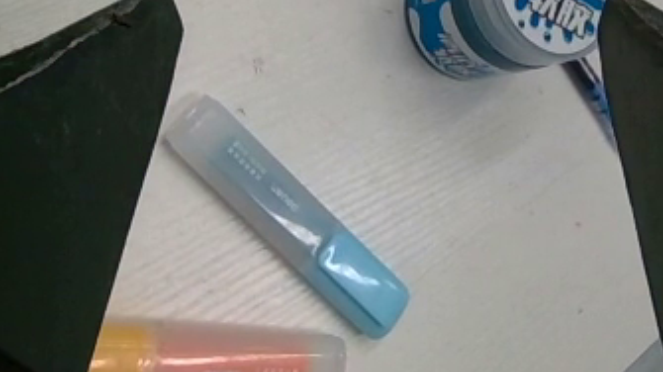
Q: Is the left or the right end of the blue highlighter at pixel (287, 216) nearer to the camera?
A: left
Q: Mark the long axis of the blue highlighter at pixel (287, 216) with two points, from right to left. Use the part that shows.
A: (396, 322) and (184, 114)
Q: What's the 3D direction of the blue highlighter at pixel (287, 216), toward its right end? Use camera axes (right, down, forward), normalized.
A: x=0.71, y=0.67, z=0.21
